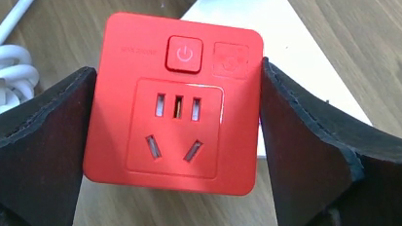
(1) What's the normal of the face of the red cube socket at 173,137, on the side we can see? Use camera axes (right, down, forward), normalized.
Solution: [0.14, -0.02, -0.99]
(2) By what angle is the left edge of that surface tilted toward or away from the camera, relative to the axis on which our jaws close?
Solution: toward by 7 degrees
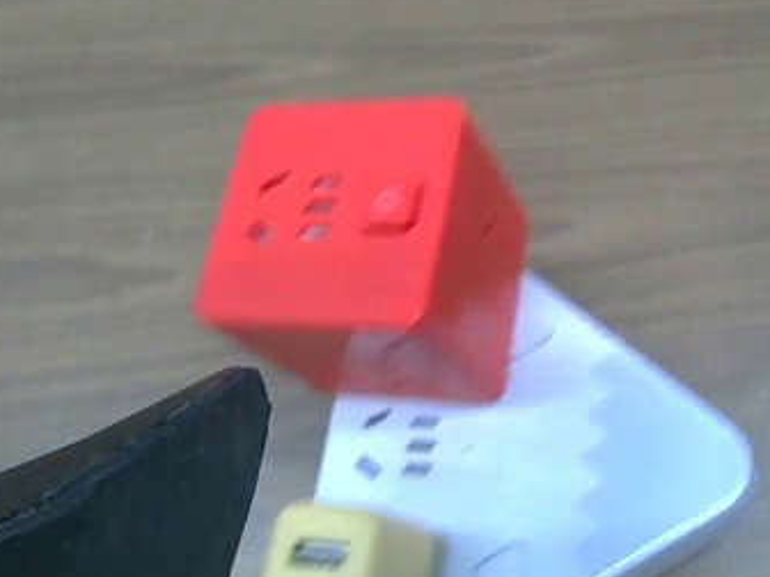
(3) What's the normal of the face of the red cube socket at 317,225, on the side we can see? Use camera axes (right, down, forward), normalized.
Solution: [-0.39, -0.40, -0.83]
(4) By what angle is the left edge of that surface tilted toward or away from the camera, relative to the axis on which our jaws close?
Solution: away by 12 degrees
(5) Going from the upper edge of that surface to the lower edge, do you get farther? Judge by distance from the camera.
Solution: no
